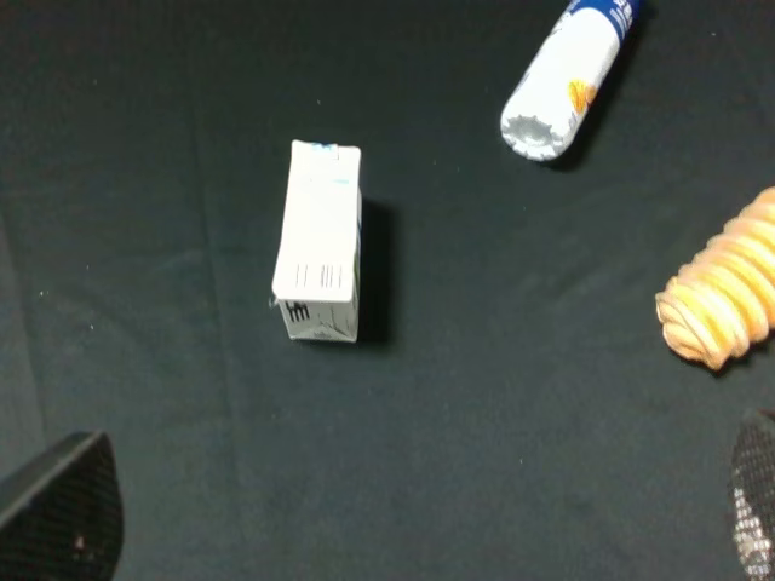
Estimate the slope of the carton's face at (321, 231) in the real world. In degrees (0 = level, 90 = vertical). 2 degrees.
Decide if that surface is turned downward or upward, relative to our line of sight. Upward.
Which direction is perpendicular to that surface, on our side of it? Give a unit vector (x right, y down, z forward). (0.01, -0.42, -0.91)
